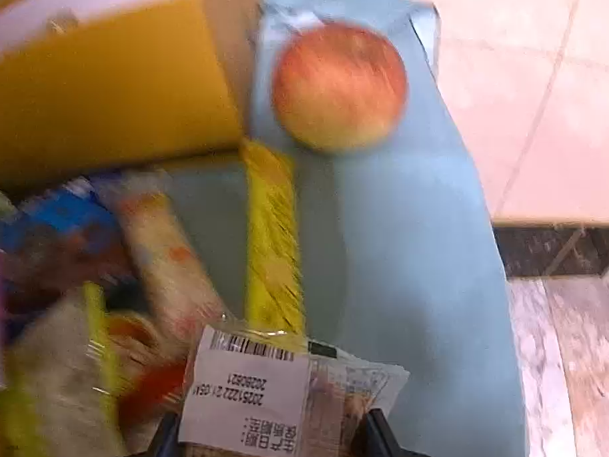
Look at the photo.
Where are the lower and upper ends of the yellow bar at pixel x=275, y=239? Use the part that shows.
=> x=279, y=340 and x=270, y=139
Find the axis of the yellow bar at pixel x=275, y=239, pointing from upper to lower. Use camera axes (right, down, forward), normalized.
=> (0.08, 0.78, -0.62)
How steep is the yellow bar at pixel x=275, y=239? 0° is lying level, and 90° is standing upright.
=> 3°
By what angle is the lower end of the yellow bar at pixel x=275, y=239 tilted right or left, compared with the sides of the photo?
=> 3° right
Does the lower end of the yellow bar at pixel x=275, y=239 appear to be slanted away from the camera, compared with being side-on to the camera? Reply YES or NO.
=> NO
